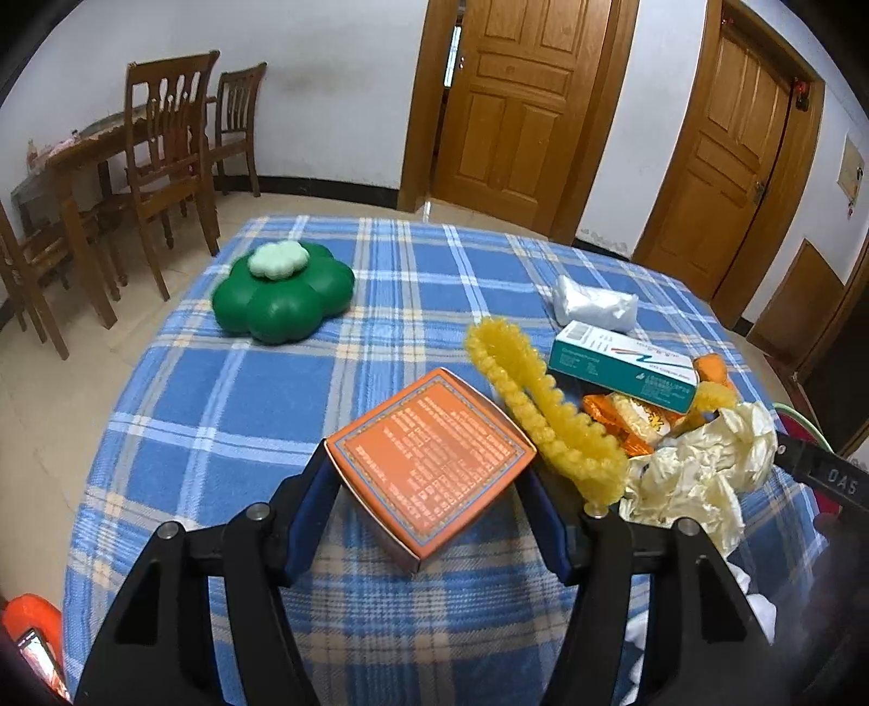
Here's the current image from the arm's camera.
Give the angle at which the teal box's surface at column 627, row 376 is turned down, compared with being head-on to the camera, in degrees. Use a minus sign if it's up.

21

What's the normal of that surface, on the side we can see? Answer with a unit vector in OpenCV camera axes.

[-0.59, 0.29, -0.76]

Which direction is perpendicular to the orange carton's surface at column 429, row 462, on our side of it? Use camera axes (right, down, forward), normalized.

[0.07, -0.66, -0.75]

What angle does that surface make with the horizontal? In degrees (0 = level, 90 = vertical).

6°

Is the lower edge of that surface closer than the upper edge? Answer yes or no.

yes

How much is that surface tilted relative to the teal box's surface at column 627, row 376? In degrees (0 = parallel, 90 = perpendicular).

70°

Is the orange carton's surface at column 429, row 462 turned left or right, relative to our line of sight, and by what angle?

right by 3°

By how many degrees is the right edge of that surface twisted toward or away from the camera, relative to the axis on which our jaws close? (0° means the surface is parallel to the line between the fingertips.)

away by 3°

